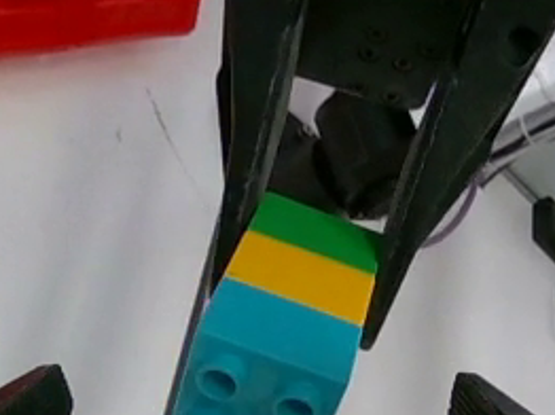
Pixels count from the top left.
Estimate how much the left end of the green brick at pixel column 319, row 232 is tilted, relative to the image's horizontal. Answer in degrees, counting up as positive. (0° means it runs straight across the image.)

20

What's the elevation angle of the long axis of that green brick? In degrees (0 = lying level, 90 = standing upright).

35 degrees

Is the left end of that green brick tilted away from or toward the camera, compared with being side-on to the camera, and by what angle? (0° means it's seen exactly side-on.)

away from the camera by 3 degrees

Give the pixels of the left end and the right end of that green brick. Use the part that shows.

column 257, row 209 and column 381, row 255

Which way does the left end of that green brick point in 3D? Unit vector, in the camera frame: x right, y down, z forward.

x=-0.93, y=-0.34, z=0.11

